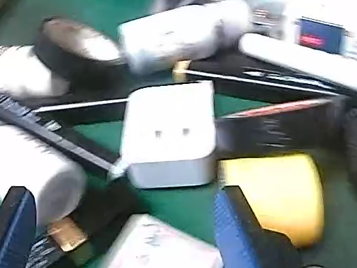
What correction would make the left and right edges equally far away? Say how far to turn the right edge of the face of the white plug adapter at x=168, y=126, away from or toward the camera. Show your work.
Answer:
Normal (right, down, forward): (-0.13, -0.64, -0.75)
Result: Turn it 11° away from the camera
